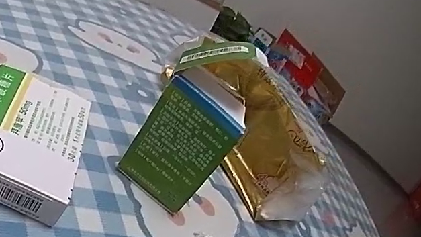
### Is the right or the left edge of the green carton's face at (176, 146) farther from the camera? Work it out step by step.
Normal (right, down, forward): x=-0.20, y=0.31, z=-0.93
Result: the left edge

